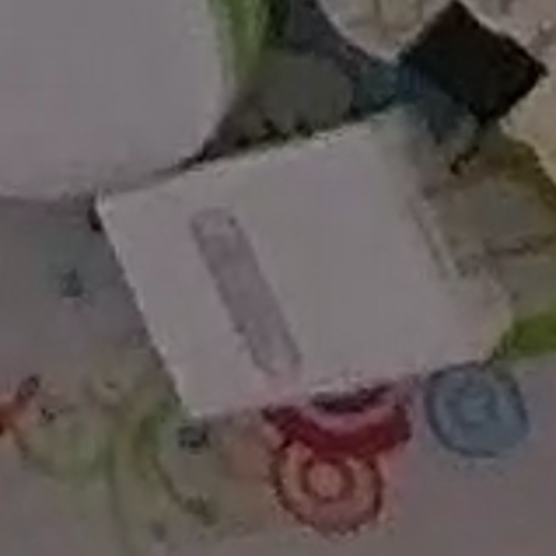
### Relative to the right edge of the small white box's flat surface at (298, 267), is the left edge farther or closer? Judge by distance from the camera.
Farther.

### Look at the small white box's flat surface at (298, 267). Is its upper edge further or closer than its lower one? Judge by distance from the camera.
Closer.

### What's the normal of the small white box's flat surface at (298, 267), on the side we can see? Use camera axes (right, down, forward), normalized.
(-0.30, 0.22, -0.93)

